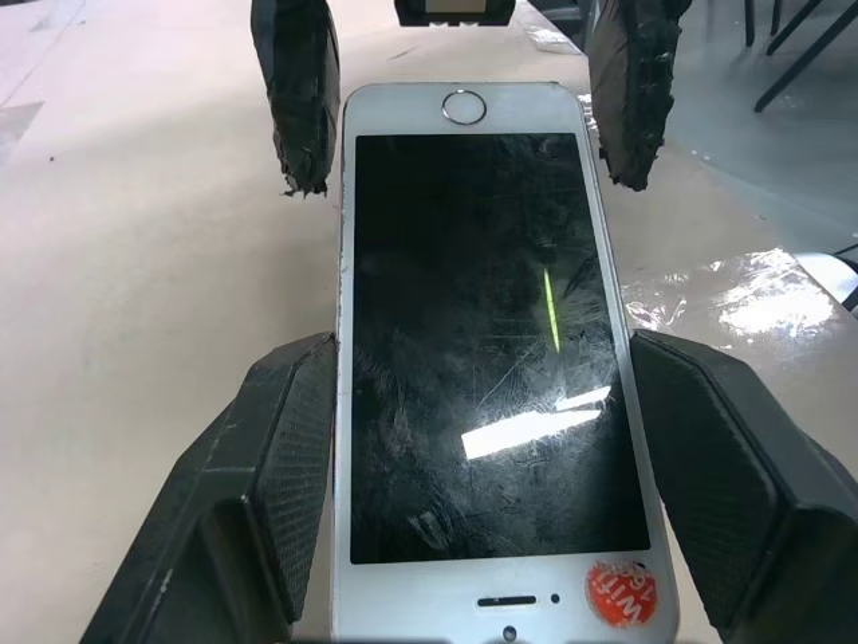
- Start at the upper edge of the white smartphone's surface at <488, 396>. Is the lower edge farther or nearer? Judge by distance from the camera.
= Nearer
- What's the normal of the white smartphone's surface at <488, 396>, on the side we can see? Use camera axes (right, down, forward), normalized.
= [-0.01, -0.39, -0.92]
